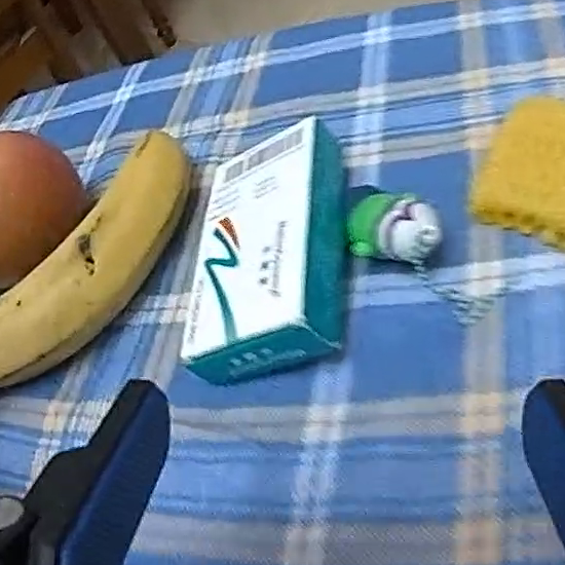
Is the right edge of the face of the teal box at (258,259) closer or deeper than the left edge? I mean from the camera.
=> closer
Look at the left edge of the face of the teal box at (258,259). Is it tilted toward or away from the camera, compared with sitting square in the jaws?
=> away from the camera
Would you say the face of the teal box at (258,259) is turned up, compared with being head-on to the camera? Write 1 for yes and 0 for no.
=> 1
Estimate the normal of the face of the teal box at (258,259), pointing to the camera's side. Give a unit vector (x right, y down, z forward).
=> (-0.61, -0.50, -0.62)
